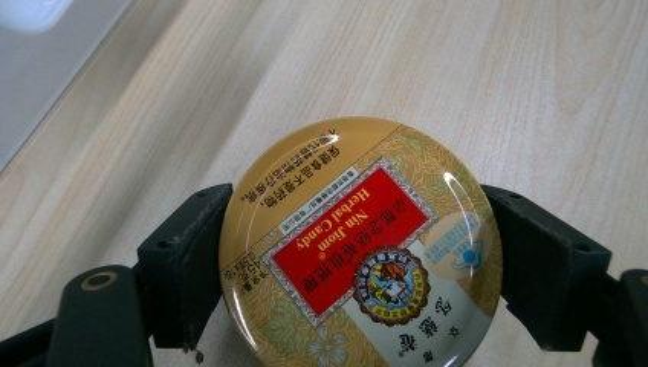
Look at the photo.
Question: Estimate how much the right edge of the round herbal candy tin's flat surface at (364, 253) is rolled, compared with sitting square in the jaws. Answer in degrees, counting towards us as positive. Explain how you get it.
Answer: Normal (right, down, forward): (-0.01, -0.24, -0.97)
Line between the fingertips: (1.00, 0.00, 0.00)
Result: 1

